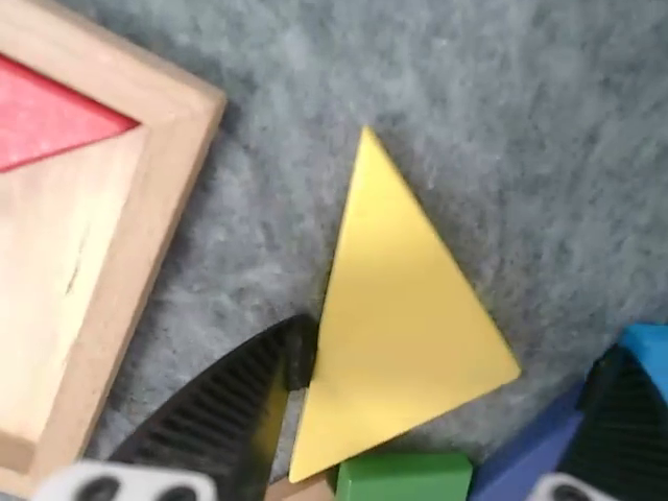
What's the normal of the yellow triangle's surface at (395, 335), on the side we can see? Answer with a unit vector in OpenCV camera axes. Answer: (-0.03, 0.42, -0.91)
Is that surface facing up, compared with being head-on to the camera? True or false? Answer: false
